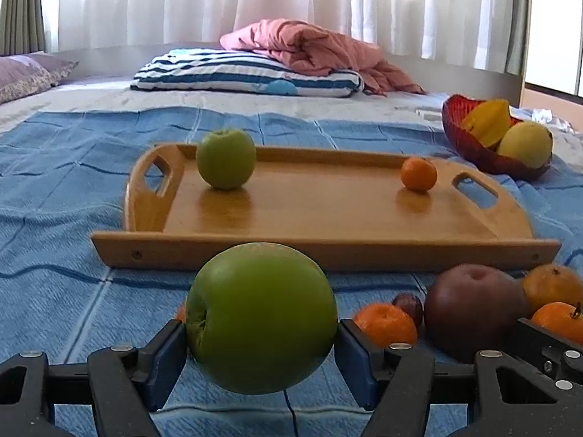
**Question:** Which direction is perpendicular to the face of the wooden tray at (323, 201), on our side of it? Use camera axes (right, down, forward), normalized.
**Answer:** x=0.08, y=-0.90, z=-0.43

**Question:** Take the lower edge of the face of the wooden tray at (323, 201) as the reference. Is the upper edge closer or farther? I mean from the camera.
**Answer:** farther

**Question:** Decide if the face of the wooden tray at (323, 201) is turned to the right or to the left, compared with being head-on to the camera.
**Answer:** right

